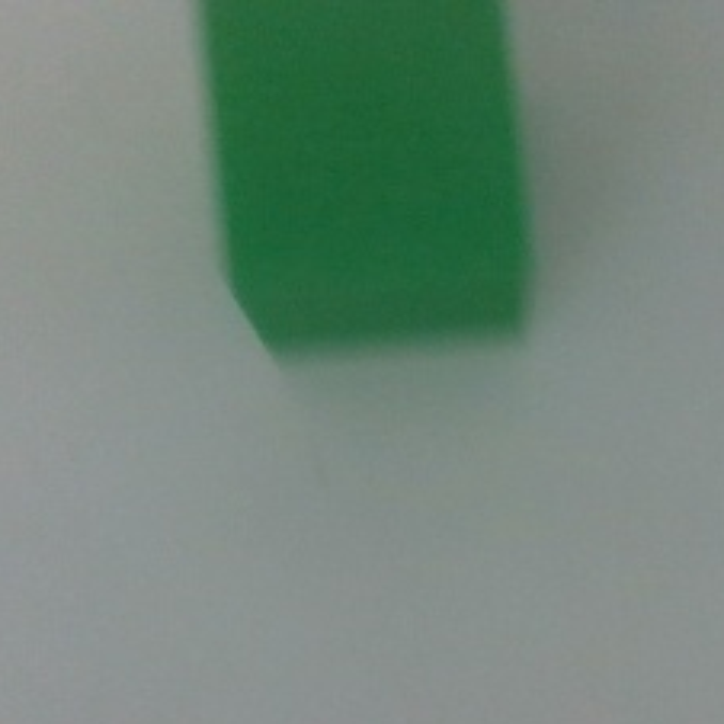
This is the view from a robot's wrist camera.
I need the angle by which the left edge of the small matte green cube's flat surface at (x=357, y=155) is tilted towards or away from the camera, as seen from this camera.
1 deg towards
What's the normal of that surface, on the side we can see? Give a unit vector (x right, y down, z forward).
[0.01, -0.06, -1.00]
